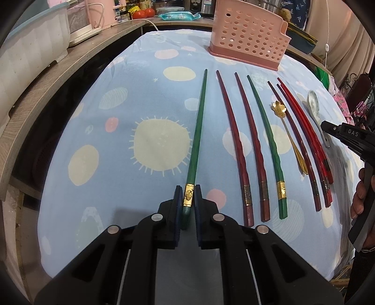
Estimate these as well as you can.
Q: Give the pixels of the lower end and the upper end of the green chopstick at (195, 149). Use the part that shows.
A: (183, 229) and (206, 69)
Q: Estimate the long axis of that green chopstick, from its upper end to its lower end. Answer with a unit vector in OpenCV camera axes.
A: (-0.15, 0.86, -0.49)
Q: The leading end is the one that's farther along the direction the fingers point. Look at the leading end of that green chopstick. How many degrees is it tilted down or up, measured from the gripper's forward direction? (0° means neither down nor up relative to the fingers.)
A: 45 deg up
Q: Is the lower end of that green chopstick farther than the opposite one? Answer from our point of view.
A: no
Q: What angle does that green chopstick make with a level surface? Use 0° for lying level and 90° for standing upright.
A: 1 deg
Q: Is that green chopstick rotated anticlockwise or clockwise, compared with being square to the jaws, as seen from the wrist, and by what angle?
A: 12 deg clockwise
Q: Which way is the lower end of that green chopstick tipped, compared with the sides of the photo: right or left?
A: left
